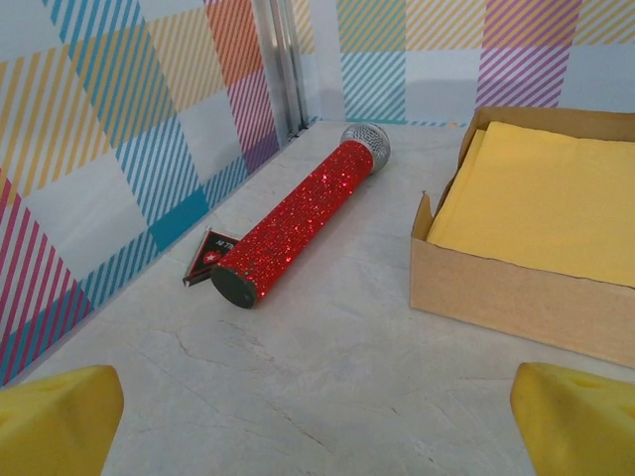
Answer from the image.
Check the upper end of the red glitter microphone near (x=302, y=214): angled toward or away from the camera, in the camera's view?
Away
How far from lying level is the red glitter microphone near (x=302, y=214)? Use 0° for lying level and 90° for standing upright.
3°
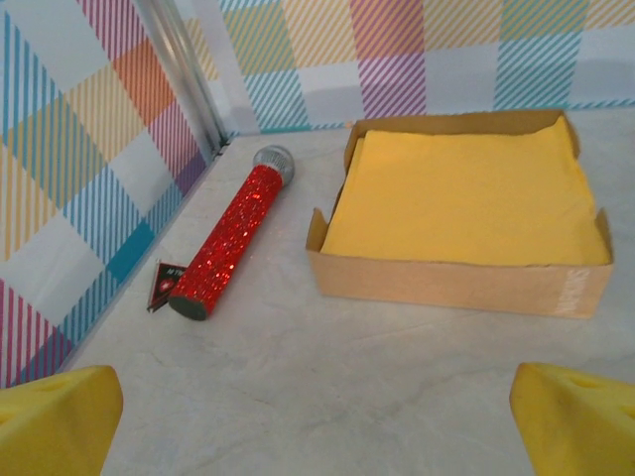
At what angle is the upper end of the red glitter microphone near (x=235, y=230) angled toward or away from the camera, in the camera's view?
36° away
